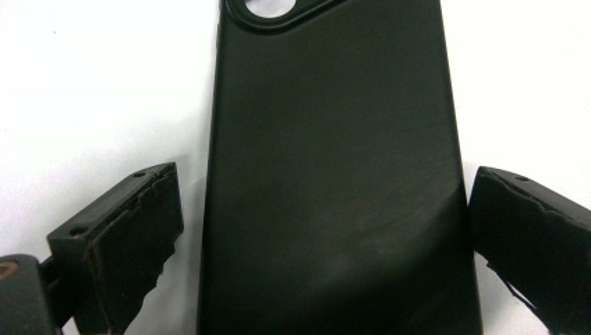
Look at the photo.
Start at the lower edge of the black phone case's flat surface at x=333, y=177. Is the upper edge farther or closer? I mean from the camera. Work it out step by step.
Normal (right, down, forward): x=-0.06, y=-0.19, z=-0.98
Result: Farther.
